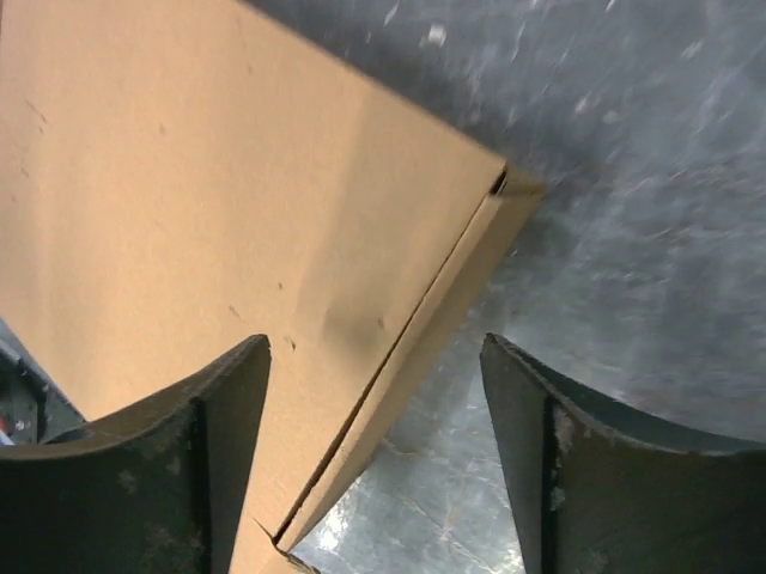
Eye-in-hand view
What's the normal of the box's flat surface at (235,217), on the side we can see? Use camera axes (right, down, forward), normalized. (-0.48, 0.18, -0.86)
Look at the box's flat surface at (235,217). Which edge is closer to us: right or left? The right edge.
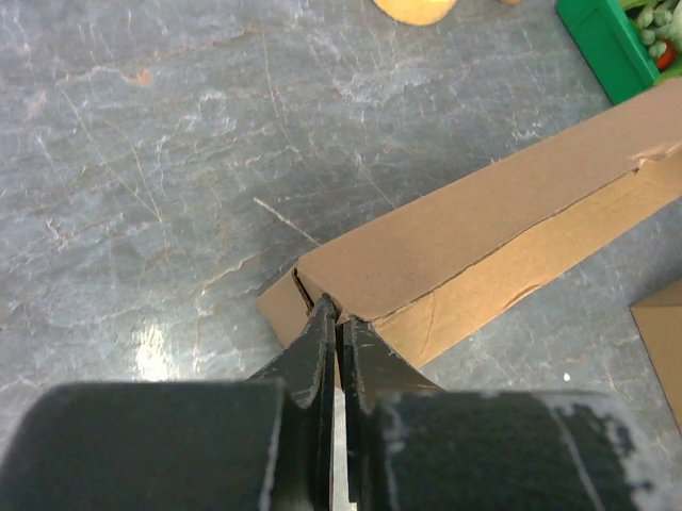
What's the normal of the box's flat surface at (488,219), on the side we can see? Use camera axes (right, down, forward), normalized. (-0.02, -0.65, -0.76)
